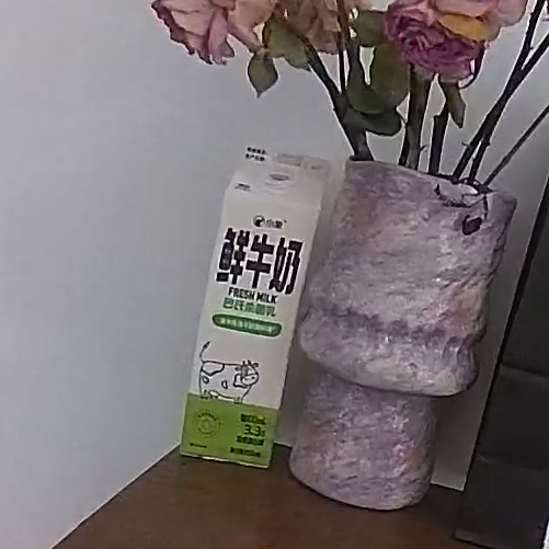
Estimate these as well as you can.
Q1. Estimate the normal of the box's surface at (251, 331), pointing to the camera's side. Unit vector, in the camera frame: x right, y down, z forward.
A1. x=-0.07, y=0.12, z=-0.99

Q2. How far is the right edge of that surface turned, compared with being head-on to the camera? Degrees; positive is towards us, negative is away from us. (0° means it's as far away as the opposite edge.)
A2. 5

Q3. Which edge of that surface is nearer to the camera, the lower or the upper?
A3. The upper edge

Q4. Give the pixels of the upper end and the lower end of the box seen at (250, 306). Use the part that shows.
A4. (282, 152) and (226, 462)

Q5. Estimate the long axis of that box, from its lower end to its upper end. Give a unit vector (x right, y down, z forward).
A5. x=0.18, y=-0.98, z=-0.12

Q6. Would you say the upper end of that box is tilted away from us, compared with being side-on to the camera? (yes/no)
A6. No

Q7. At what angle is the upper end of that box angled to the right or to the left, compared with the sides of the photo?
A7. 10 degrees to the right

